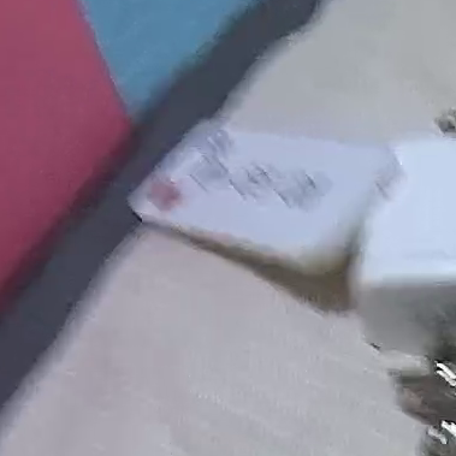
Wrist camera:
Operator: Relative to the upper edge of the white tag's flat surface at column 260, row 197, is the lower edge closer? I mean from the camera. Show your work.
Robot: Normal (right, down, forward): (-0.51, -0.65, -0.56)
Result: Yes
